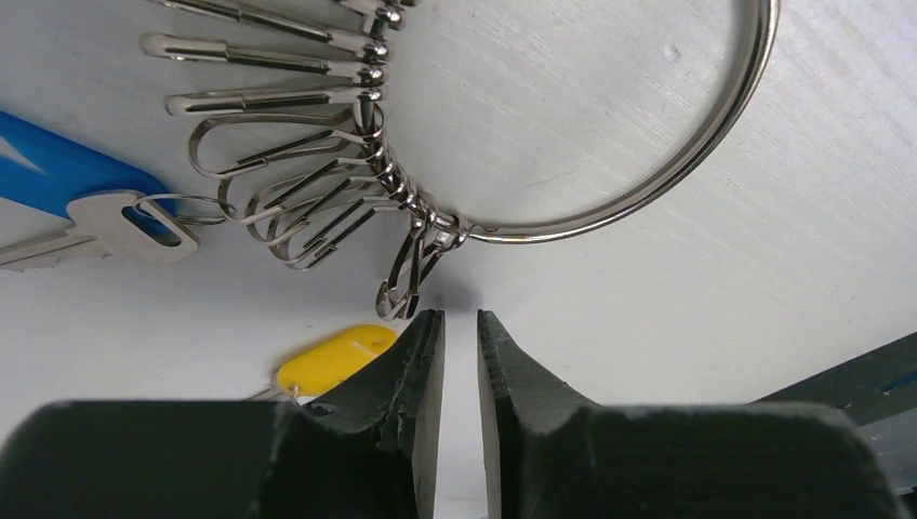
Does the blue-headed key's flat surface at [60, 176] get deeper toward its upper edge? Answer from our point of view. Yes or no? no
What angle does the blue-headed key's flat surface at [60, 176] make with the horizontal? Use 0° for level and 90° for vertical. 2 deg
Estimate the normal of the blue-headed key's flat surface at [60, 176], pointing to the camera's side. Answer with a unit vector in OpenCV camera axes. (0.12, 0.74, -0.66)
